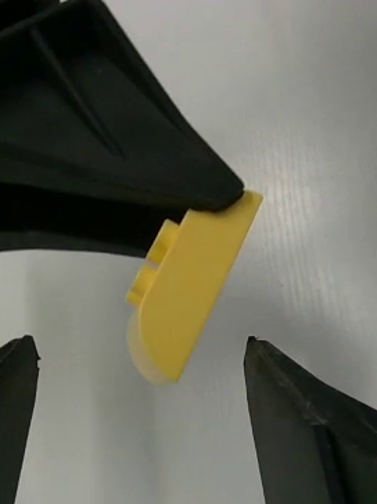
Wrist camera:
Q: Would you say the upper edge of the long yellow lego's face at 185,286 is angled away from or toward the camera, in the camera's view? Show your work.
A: Normal (right, down, forward): (0.15, -0.28, -0.95)
Result: Away.
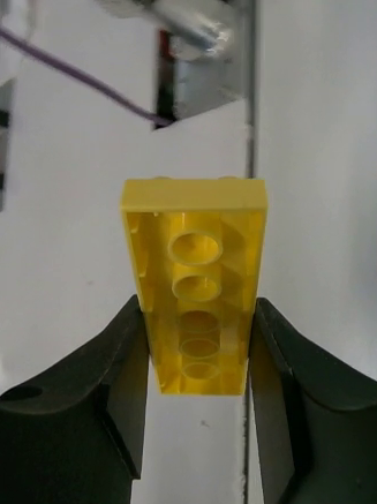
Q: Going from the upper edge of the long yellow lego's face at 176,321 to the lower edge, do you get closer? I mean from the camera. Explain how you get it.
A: Normal (right, down, forward): (-0.02, 0.71, -0.70)
Result: No.
